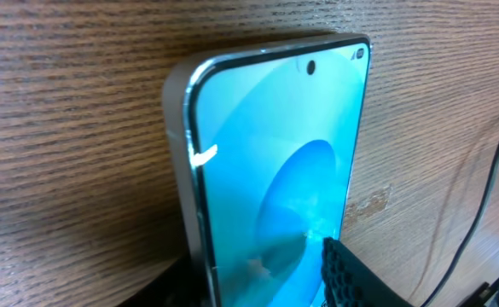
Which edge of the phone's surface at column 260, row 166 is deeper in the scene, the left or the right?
The right edge.
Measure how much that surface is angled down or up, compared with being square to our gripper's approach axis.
Down by 1 deg.
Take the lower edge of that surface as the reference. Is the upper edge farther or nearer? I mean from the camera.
Nearer.
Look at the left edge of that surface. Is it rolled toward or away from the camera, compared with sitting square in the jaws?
Toward the camera.
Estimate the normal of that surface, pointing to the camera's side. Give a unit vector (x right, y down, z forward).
[0.64, 0.34, -0.69]
